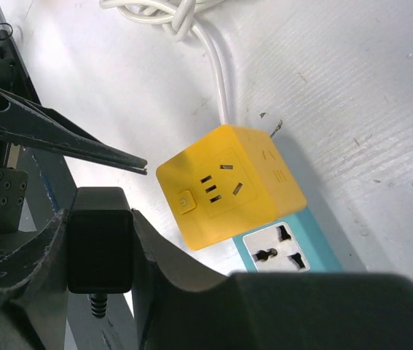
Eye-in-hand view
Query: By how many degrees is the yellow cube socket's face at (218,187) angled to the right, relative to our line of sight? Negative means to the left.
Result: -24
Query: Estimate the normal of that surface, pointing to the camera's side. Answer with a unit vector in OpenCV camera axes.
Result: (-0.44, 0.00, -0.90)
